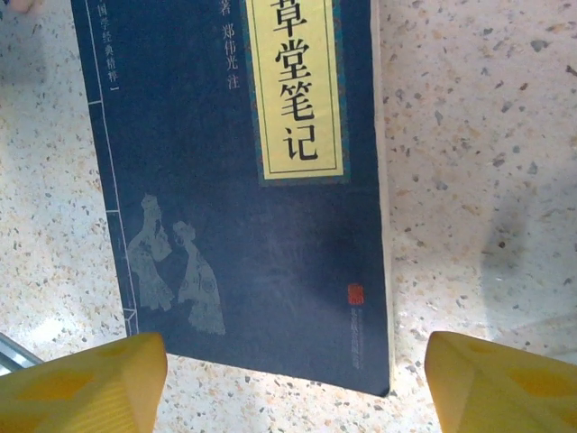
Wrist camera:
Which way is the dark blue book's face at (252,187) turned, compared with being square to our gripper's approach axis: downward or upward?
Upward

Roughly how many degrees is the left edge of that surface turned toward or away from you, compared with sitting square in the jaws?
Away from me by 25 degrees

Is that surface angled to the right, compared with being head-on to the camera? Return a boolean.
False

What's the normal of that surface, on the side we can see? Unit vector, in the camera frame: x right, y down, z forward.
[-0.43, 0.18, -0.88]

